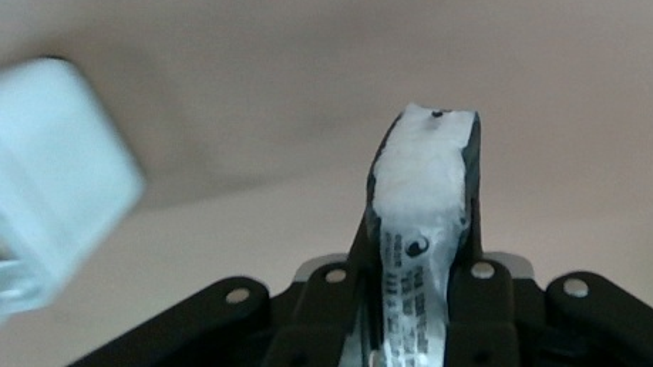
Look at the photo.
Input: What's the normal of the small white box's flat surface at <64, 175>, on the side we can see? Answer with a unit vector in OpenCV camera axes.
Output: [0.89, -0.20, -0.42]
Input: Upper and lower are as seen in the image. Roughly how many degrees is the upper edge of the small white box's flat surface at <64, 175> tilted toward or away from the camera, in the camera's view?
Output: 13 degrees away
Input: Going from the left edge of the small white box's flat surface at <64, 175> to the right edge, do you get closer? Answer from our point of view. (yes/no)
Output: No
